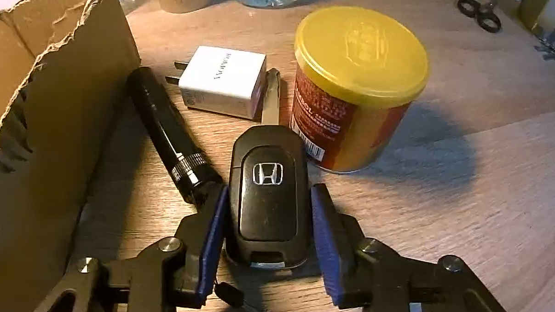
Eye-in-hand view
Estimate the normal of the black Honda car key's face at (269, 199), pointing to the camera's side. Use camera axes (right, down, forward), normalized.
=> [-0.02, -0.45, -0.89]
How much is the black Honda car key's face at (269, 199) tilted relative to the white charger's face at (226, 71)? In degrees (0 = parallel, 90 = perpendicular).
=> 3 degrees
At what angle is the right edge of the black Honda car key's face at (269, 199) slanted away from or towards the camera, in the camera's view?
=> 3 degrees towards the camera
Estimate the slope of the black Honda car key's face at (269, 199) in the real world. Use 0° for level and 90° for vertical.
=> 3 degrees
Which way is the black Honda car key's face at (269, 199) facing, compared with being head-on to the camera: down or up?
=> Up
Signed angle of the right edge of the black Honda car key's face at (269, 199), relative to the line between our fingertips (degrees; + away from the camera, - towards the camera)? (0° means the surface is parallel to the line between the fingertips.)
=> -3
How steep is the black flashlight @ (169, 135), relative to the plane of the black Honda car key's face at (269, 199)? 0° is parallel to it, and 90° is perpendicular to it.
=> 1 degree
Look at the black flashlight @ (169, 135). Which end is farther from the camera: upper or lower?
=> The upper end
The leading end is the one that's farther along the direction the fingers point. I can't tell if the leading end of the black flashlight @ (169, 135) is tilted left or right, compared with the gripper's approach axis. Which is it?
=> Left
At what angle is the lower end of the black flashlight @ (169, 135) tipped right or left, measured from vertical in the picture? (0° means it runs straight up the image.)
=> 29 degrees right
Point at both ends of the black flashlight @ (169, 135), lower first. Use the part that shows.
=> (208, 199) and (135, 69)
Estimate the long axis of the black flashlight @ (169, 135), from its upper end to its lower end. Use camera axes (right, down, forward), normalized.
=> [0.60, 0.72, -0.35]
